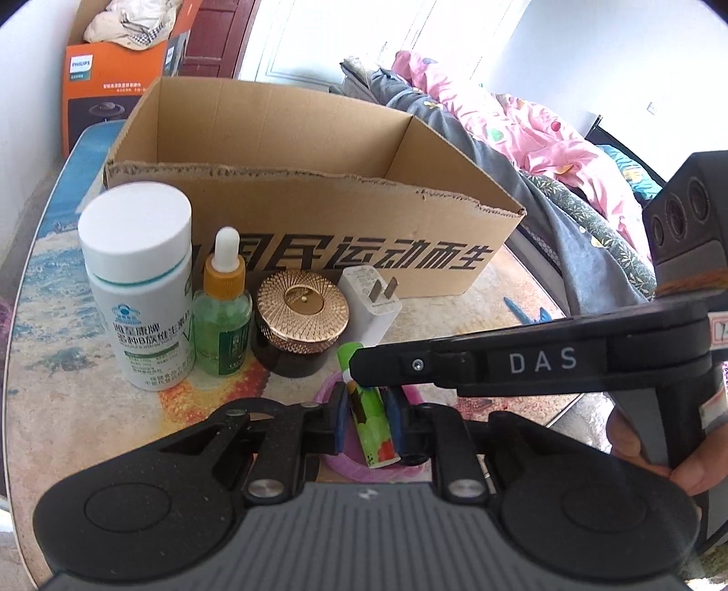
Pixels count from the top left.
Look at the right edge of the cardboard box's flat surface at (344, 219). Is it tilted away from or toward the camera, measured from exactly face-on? away
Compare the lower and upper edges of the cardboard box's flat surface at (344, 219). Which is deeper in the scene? lower
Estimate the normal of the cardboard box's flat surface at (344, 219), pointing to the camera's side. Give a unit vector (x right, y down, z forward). x=0.36, y=0.76, z=-0.55
